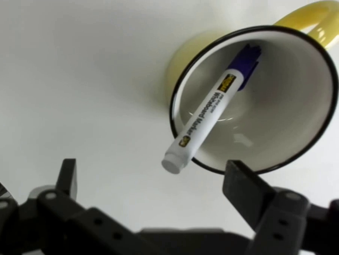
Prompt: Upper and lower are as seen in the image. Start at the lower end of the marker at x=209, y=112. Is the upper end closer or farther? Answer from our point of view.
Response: farther

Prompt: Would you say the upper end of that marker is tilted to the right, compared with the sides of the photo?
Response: yep

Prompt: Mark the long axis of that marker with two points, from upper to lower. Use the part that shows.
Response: x=257, y=45 and x=167, y=171

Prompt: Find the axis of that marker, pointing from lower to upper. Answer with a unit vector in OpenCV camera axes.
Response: [0.50, -0.66, 0.56]

